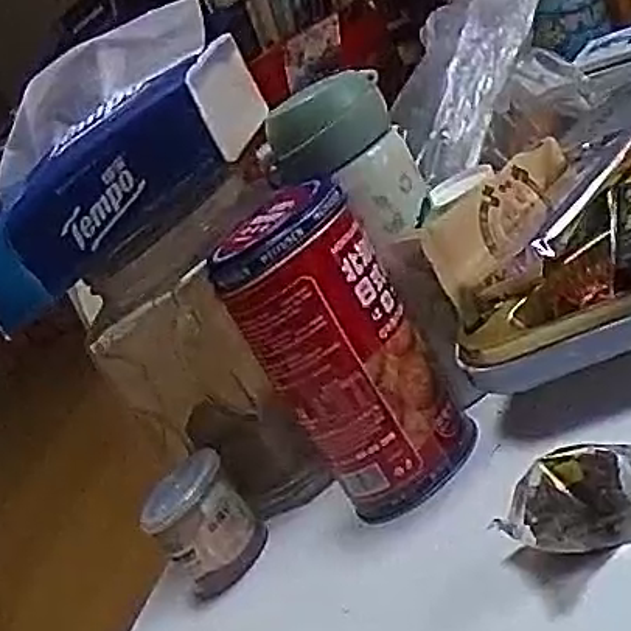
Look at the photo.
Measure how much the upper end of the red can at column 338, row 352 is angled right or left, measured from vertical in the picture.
30° left
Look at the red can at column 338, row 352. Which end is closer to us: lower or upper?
upper
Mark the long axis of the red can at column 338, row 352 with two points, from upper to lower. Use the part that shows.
column 258, row 207 and column 426, row 495
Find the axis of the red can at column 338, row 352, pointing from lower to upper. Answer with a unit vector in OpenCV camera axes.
x=-0.53, y=-0.81, z=-0.25
